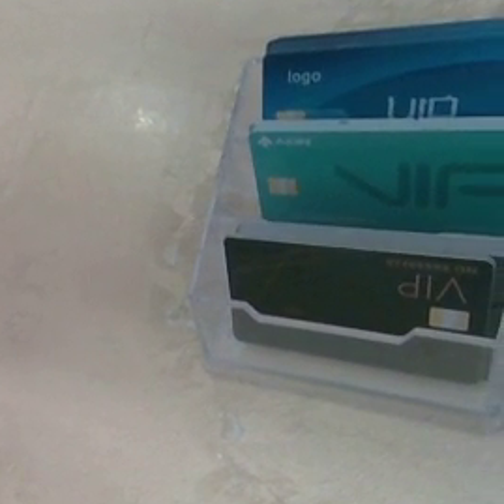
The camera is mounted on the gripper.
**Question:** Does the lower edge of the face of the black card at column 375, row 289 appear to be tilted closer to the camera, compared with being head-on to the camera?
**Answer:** Nope.

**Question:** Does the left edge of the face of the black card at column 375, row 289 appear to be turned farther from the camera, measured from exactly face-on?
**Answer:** Yep.

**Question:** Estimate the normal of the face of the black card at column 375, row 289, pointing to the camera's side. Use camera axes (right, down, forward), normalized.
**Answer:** [-0.32, 0.52, -0.79]

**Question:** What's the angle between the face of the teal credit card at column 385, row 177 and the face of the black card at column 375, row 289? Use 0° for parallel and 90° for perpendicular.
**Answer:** 6 deg.

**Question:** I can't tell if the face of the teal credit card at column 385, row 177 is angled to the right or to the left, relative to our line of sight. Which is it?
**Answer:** To the left.

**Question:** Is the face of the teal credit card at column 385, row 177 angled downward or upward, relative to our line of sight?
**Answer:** Downward.

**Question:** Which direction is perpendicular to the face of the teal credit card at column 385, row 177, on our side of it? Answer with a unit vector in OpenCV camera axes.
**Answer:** [-0.33, 0.60, -0.73]

